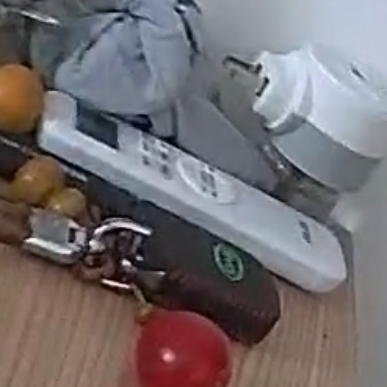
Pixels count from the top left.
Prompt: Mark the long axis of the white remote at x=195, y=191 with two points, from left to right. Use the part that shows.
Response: x=40, y=113 and x=346, y=273

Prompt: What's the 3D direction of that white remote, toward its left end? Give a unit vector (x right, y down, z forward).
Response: (-0.85, -0.42, -0.32)

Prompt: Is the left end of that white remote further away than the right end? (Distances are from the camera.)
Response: no

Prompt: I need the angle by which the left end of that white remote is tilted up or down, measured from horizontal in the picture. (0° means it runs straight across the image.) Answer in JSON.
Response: {"direction": "up", "degrees": 28}

